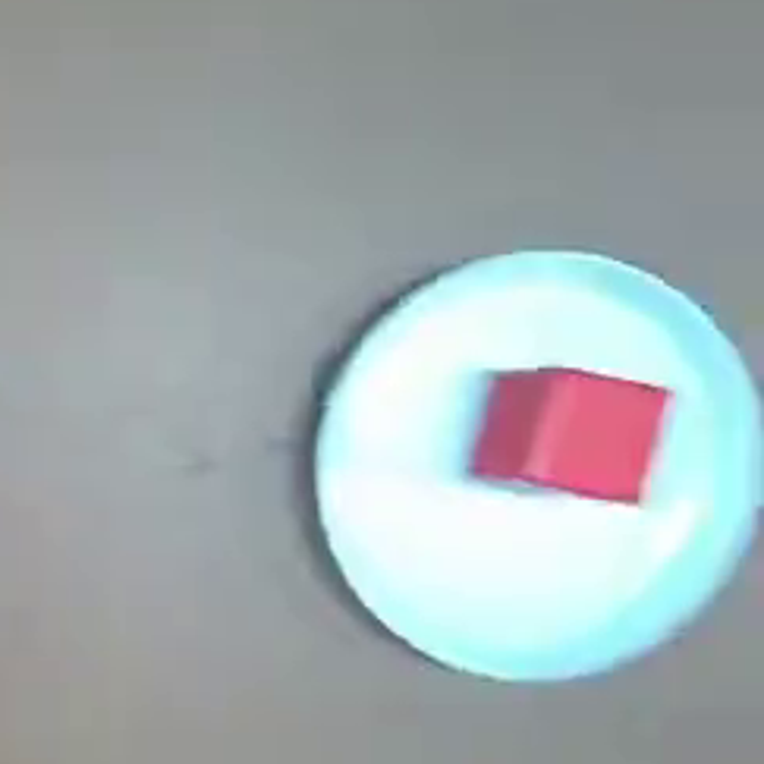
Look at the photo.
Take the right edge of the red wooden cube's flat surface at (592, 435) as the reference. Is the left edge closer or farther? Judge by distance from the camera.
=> Closer.
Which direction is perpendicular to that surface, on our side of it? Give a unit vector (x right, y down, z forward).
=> [0.31, -0.02, -0.95]
